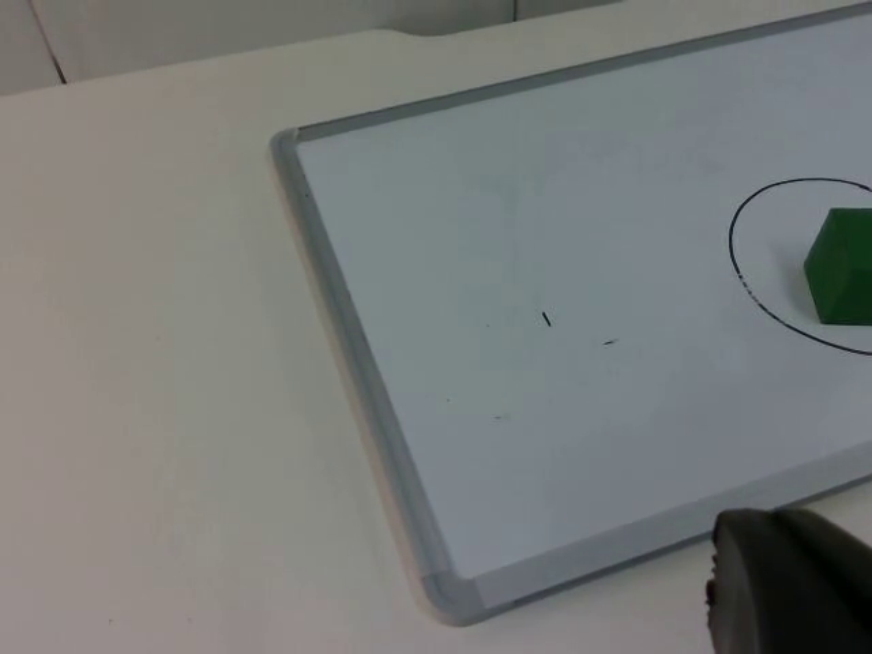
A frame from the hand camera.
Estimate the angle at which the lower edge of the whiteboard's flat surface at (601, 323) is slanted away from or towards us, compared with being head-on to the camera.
42° towards us

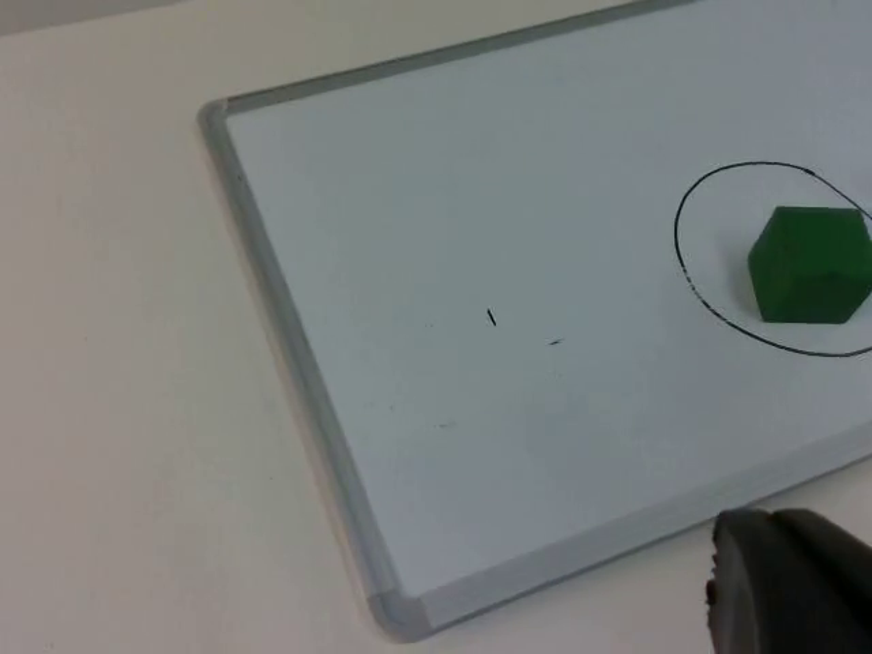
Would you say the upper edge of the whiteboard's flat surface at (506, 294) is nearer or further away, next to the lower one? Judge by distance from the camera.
further away

